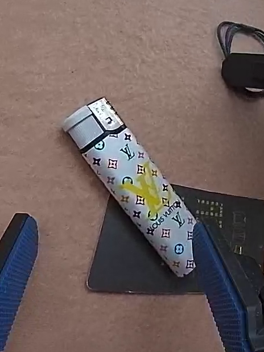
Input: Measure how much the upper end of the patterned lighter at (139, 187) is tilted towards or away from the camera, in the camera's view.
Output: towards by 11°
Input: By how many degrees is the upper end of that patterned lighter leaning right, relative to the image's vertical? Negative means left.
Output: -37
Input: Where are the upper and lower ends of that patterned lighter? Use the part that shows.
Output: (80, 107) and (198, 266)
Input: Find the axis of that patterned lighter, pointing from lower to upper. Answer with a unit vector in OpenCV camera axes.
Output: (-0.59, -0.80, -0.13)
